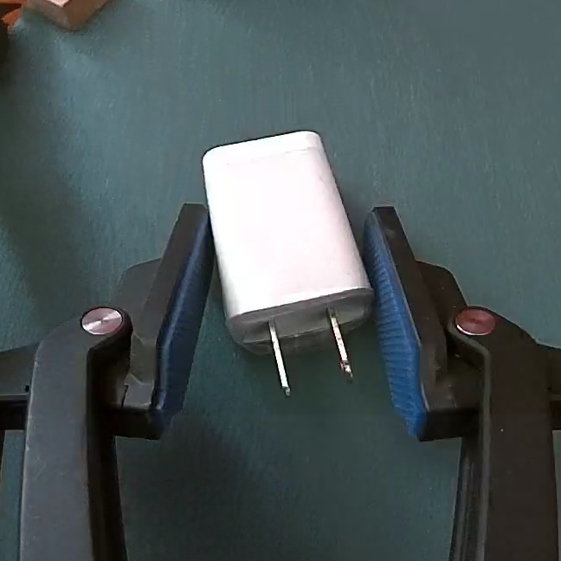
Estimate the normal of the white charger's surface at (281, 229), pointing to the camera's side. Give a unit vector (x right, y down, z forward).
[-0.06, -0.41, -0.91]
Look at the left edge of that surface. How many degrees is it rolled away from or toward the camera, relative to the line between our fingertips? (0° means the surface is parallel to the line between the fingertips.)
away by 3°
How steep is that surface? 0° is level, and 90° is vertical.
6°
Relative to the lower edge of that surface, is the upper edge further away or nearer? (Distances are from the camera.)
further away
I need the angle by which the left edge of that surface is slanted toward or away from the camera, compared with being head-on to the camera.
away by 4°
